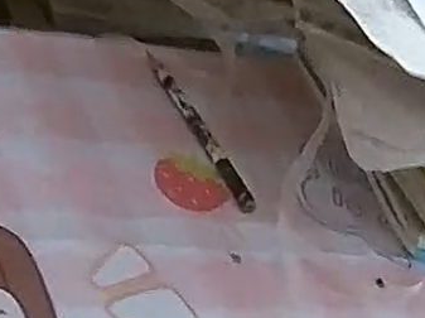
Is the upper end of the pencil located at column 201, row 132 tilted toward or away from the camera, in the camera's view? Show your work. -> Ends: upper column 147, row 54; lower column 252, row 212
Axis, lower to upper (right, down, forward): (-0.44, -0.63, 0.64)
Result: away
